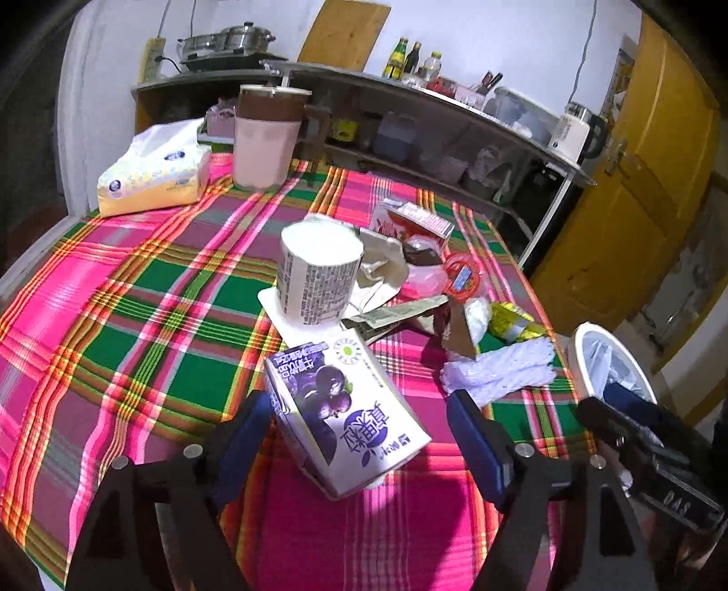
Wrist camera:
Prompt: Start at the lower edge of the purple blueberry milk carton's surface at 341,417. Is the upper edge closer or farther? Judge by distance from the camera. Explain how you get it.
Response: Normal (right, down, forward): x=0.24, y=-0.71, z=-0.67
Result: Farther.

